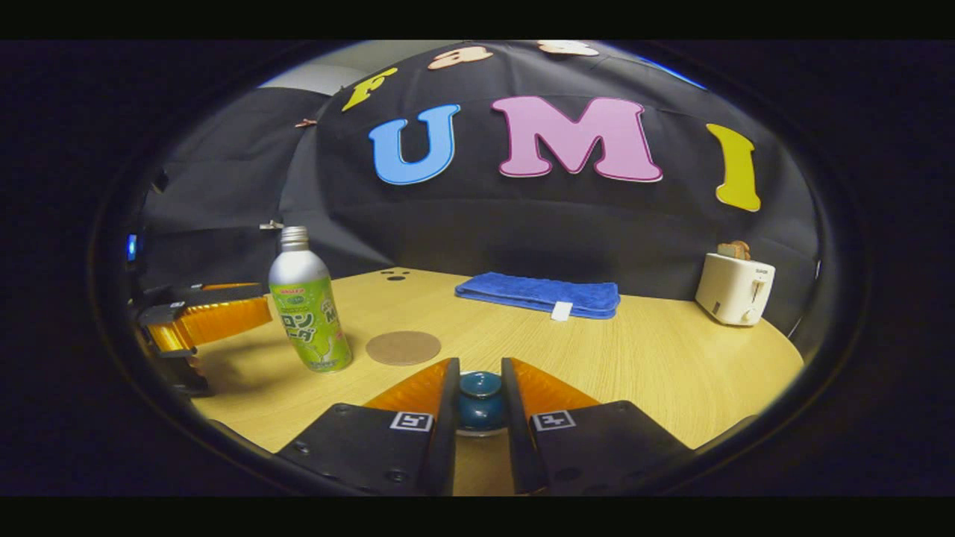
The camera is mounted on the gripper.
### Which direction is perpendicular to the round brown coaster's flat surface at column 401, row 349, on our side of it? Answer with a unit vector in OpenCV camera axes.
[0.01, -0.98, -0.17]

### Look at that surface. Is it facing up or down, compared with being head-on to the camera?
up

